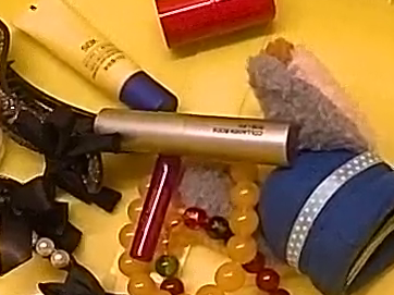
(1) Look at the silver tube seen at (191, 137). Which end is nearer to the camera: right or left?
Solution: The right end
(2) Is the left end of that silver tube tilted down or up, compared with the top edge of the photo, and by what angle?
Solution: 6° up
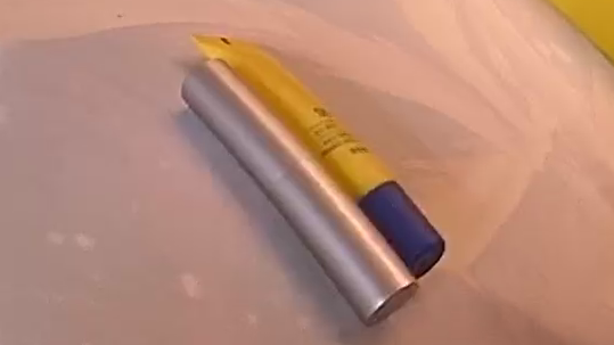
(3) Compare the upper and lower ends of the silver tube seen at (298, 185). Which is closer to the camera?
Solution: The lower end
